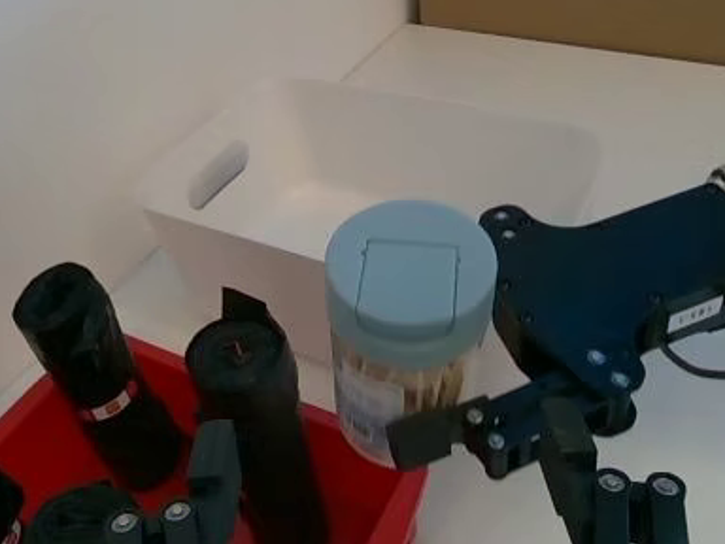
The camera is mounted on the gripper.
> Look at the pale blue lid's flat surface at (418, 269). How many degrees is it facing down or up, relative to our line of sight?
41 degrees up
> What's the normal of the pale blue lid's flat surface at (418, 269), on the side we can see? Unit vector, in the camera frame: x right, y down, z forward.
[-0.05, -0.65, -0.76]
